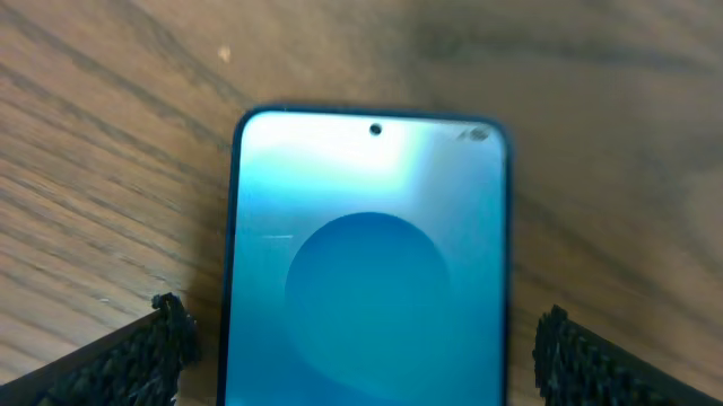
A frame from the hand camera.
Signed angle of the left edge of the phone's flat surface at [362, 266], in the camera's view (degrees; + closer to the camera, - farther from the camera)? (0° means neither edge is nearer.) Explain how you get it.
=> Normal (right, down, forward): (0.04, -0.08, -1.00)
Result: 2
